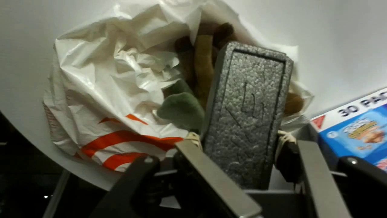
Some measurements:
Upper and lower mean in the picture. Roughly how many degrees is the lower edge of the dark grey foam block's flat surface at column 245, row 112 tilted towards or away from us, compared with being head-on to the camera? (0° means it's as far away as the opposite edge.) 2 deg towards us
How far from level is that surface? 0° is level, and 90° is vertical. 40 deg
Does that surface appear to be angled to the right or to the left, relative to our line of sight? to the right
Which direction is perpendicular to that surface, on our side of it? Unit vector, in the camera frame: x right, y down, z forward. x=0.11, y=-0.05, z=-0.99
